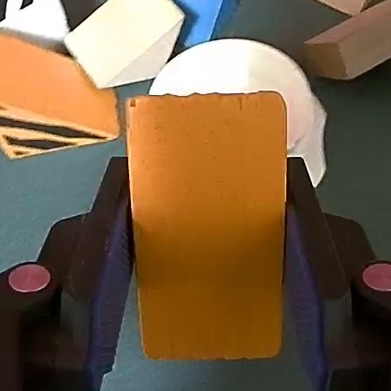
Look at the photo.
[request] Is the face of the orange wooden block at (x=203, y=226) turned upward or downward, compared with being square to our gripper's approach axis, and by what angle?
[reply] 11° up
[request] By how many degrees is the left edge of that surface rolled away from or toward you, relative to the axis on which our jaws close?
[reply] 1° away
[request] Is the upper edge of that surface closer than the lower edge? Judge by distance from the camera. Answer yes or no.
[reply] yes
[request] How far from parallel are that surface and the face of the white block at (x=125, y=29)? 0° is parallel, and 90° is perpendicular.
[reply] 37°
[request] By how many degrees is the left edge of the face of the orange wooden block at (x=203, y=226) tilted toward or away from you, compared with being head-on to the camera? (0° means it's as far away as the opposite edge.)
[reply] 1° away
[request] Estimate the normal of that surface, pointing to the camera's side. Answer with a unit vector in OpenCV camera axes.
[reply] (-0.03, 0.38, -0.93)
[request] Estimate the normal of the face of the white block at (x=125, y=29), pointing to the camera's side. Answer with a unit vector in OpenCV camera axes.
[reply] (-0.31, -0.19, -0.93)
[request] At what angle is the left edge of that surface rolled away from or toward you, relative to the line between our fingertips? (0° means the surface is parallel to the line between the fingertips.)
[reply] 17° away
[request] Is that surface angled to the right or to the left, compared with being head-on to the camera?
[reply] left
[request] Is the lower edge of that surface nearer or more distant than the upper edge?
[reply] nearer
